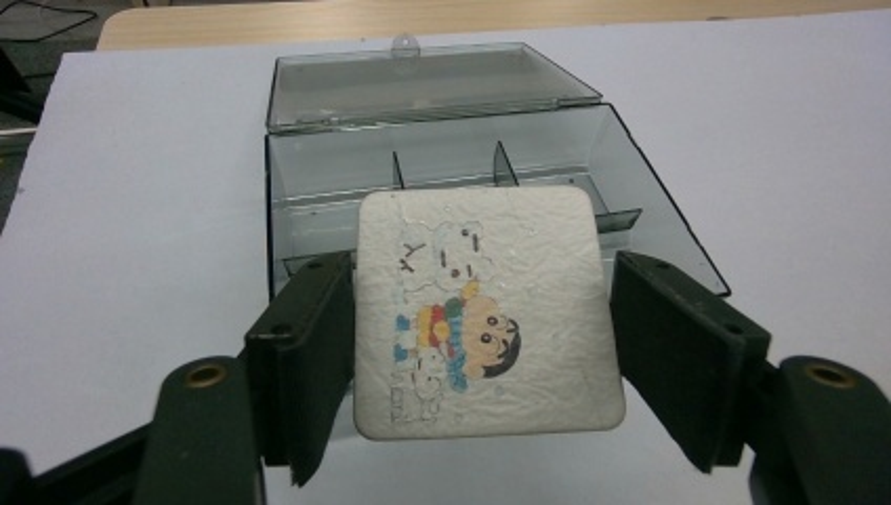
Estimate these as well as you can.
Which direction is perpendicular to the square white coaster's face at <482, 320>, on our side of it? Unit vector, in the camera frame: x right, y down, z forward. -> (0.01, -0.35, -0.94)
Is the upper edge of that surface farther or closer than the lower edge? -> Farther
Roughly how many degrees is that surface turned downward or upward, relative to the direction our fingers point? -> 38 degrees upward
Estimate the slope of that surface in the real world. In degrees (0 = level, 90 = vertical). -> 15 degrees
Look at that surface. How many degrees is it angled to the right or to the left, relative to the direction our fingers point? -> 1 degree to the right
